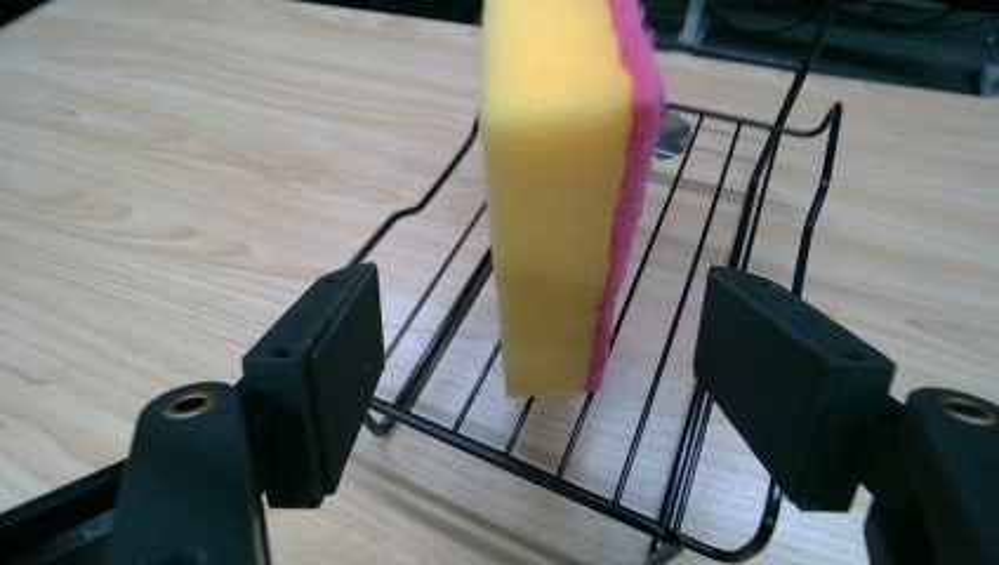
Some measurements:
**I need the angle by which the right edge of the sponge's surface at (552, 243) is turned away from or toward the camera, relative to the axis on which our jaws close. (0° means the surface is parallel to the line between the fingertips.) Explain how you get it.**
Normal (right, down, forward): x=-0.13, y=0.79, z=-0.60
Line between the fingertips: x=1.00, y=0.01, z=0.01
Result: Toward the camera by 7°.

